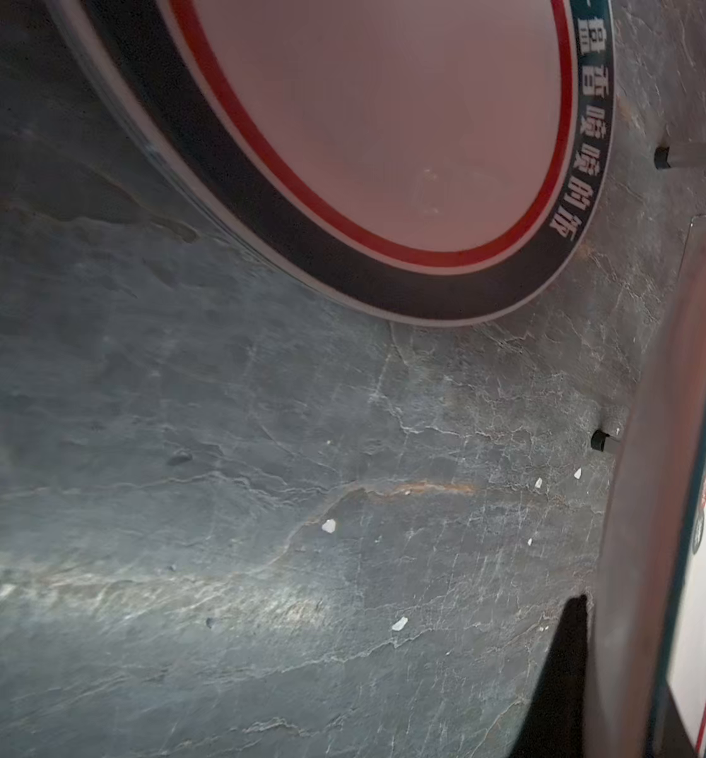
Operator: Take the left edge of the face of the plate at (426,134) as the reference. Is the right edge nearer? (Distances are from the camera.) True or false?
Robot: false
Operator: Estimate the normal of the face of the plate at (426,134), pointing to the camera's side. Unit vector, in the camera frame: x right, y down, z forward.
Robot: x=0.42, y=0.22, z=-0.88
